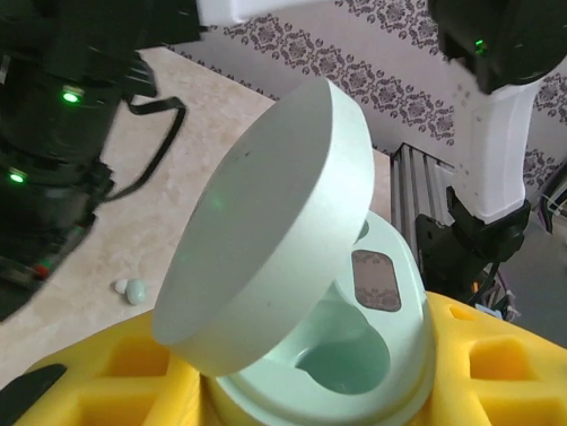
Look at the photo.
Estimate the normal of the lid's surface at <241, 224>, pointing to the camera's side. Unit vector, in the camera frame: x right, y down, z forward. (-0.73, -0.54, -0.41)
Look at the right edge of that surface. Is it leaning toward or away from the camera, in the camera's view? toward the camera
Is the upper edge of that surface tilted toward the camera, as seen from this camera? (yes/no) no
